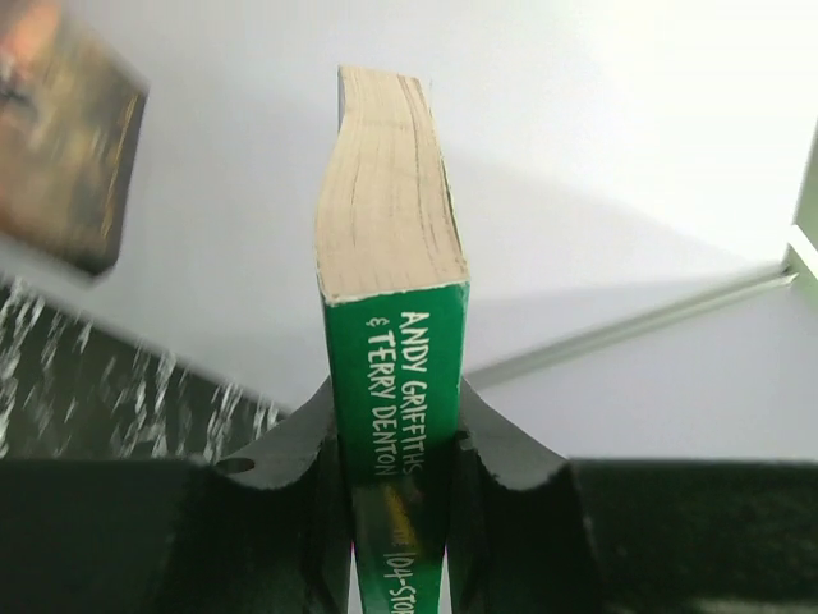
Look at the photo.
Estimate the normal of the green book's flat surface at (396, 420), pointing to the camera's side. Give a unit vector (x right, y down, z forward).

(0.15, 0.57, -0.81)

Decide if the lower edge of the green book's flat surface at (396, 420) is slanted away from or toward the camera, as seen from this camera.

away

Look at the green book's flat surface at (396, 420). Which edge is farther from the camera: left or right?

right

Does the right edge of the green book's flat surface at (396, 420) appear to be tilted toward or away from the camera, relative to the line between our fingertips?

away

